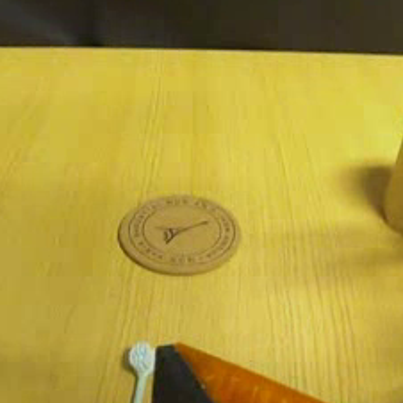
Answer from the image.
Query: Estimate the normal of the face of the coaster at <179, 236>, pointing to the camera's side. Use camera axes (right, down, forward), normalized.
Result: (0.10, -0.75, -0.65)
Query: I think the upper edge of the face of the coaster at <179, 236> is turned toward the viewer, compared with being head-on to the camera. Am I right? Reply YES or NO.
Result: NO
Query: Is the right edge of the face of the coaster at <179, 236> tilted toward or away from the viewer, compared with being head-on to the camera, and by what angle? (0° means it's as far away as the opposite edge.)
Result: 7° away
